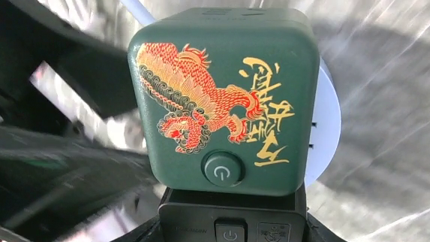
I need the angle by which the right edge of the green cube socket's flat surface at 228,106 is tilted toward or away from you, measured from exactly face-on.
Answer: 11° toward
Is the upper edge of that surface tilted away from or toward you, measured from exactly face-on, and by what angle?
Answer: 20° toward
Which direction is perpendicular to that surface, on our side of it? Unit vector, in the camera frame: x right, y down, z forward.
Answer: [-0.22, 0.38, -0.90]
